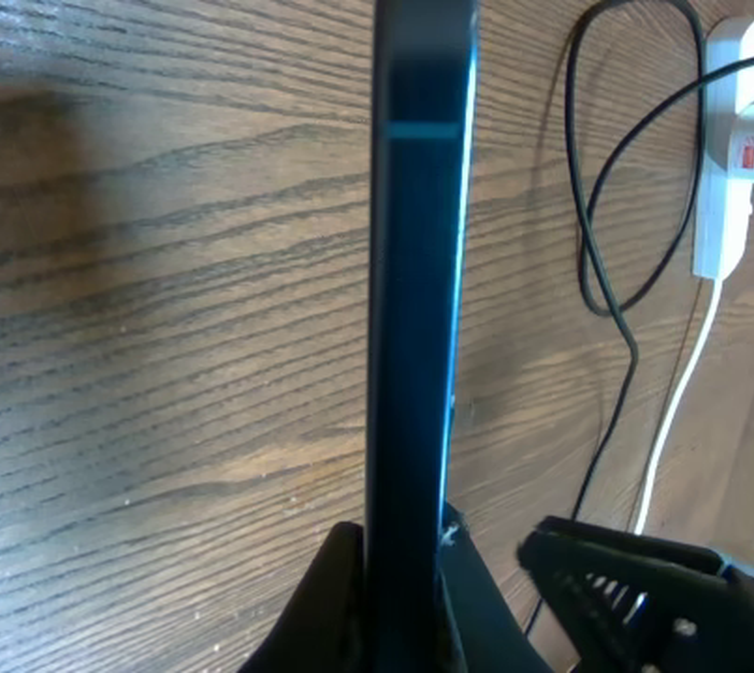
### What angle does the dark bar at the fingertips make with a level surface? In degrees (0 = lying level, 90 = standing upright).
2 degrees

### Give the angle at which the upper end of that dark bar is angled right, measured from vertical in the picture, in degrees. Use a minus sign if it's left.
3

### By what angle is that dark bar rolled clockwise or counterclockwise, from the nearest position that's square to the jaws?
clockwise by 1 degree

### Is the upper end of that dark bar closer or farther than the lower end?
closer

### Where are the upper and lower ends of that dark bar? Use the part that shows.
(429,0) and (395,672)

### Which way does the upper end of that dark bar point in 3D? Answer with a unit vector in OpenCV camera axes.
[0.03, -0.96, -0.29]

